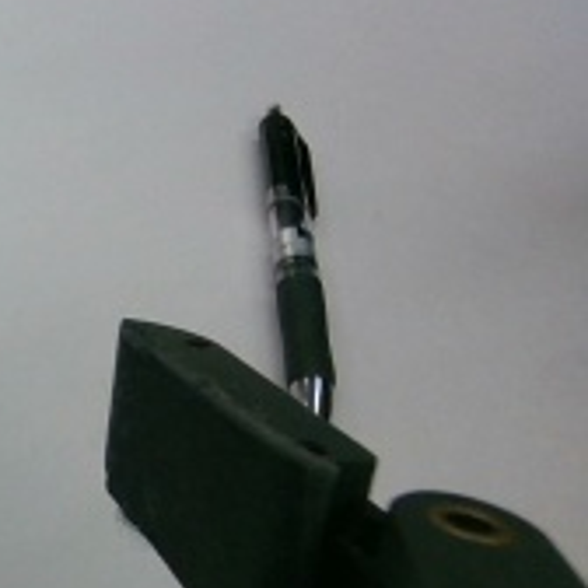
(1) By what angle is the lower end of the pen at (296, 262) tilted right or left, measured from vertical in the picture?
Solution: Right by 5°
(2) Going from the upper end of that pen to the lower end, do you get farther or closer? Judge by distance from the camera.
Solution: Closer
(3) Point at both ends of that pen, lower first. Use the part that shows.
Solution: (311, 418) and (281, 106)
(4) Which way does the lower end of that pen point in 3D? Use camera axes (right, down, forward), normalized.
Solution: [0.06, 0.69, -0.72]
